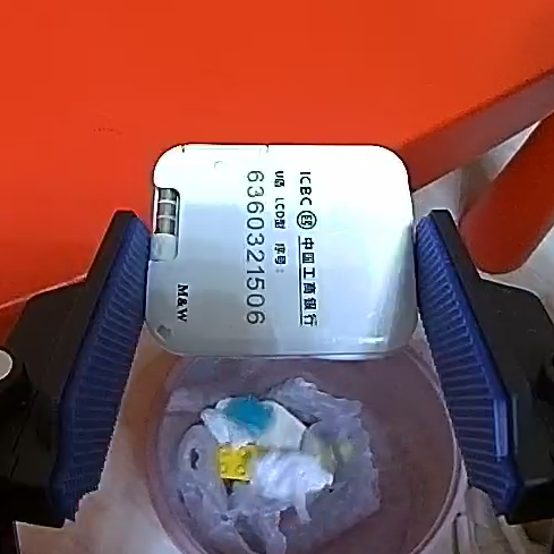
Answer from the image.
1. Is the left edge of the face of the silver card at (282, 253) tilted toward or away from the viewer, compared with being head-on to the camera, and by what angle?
Toward the viewer by 4°.
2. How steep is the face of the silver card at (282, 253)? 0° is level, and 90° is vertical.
13°.
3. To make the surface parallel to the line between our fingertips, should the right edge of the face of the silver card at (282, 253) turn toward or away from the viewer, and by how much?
Turn it toward the viewer by 3°.
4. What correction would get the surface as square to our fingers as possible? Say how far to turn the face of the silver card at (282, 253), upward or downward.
Turn it downward by 44°.
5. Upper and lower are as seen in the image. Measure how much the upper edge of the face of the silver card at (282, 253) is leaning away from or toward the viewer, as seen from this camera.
Away from the viewer by 13°.
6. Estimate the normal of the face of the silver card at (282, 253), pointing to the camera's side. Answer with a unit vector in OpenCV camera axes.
x=0.05, y=-0.19, z=-0.98
